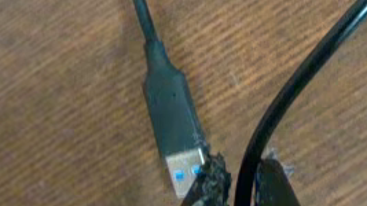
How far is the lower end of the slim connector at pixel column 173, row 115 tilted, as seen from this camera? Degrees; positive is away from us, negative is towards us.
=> -1
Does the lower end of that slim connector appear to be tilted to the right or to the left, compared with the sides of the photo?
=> To the right
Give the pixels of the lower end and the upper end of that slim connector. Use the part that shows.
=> column 196, row 192 and column 151, row 42
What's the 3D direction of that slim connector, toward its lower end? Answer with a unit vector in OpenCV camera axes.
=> [0.30, 0.95, -0.04]
